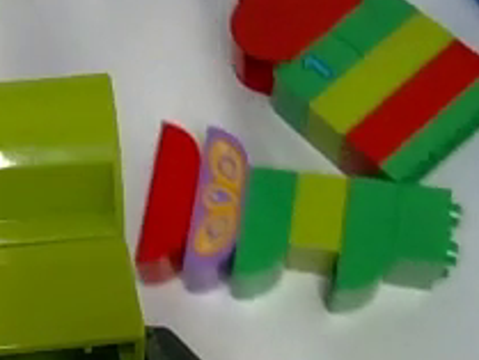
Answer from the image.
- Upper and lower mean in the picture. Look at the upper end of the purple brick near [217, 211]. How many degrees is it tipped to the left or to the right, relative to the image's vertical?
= Right by 11°.
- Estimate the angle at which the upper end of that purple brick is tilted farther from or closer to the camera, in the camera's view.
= Farther by 19°.
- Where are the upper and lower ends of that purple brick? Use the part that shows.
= [232, 131] and [202, 291]
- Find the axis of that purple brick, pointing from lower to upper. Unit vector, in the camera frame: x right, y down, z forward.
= (0.16, -0.92, 0.36)
